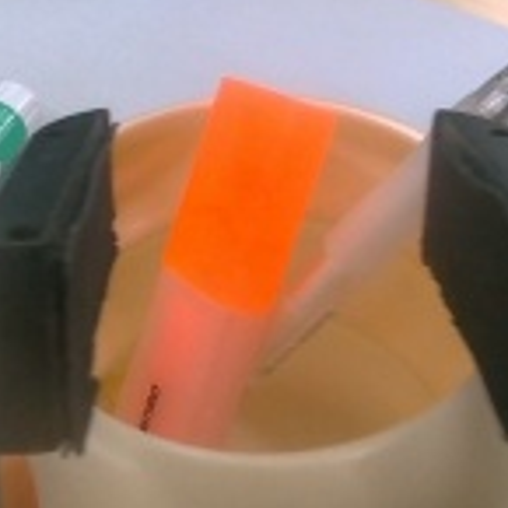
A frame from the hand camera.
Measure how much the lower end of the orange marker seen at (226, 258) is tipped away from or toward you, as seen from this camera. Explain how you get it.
Ends: lower (165, 437); upper (283, 91)
Axis, upper to lower (right, down, forward): x=-0.32, y=0.92, z=0.23
Result: 15 degrees away

